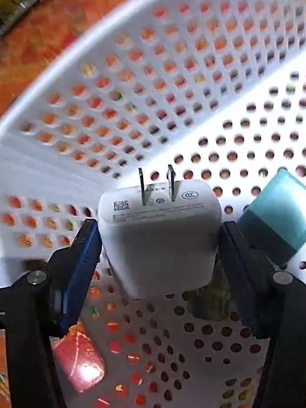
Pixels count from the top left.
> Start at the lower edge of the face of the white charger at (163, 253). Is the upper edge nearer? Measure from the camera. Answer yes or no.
Yes
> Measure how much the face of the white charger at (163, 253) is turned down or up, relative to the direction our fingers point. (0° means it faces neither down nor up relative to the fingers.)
Down by 11 degrees
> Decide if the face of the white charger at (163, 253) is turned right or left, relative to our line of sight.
Right
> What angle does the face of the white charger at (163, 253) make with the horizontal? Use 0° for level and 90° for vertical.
52 degrees
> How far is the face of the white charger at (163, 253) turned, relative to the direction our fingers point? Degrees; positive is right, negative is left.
6
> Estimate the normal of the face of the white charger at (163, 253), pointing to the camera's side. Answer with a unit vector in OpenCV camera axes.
[0.08, 0.59, -0.81]
